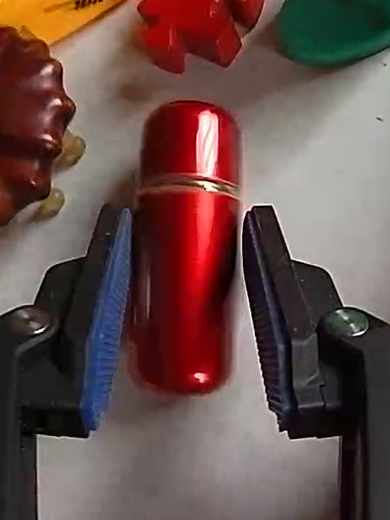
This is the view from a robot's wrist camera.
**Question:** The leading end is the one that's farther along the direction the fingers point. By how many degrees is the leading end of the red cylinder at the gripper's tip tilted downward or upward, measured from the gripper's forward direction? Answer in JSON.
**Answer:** {"direction": "up", "degrees": 54}

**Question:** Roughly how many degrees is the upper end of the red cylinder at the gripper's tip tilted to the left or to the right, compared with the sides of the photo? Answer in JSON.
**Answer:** {"direction": "right", "degrees": 4}

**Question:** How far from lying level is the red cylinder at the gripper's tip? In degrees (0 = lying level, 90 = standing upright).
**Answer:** 7°

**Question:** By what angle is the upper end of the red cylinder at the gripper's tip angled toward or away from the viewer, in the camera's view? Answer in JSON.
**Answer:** {"direction": "away", "degrees": 3}

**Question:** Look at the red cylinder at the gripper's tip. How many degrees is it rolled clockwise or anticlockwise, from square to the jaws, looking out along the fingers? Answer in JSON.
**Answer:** {"direction": "clockwise", "degrees": 4}

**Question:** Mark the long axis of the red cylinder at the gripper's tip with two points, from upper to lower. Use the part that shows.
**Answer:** (196, 100) and (177, 393)

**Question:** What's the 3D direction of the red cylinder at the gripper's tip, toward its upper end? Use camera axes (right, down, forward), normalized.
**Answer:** [0.06, -1.00, 0.02]

